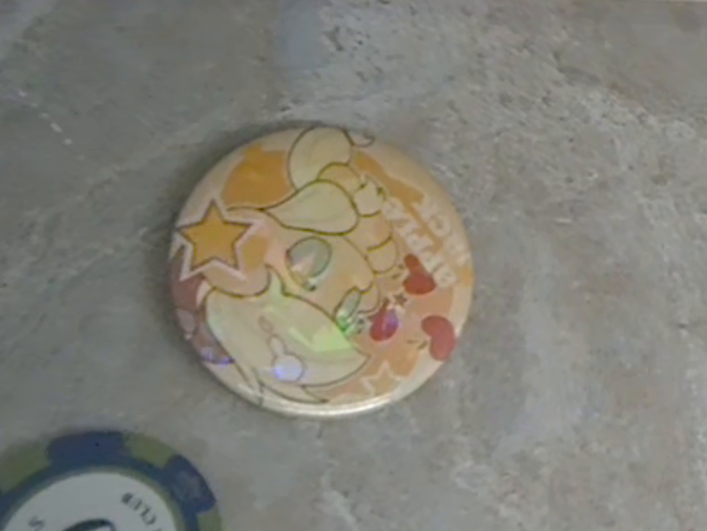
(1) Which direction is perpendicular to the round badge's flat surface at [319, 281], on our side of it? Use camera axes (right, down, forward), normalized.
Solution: (0.31, -0.25, -0.92)
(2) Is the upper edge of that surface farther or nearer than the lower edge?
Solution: farther
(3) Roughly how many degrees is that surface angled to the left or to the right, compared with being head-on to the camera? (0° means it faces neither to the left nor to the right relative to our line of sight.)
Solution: right by 17°
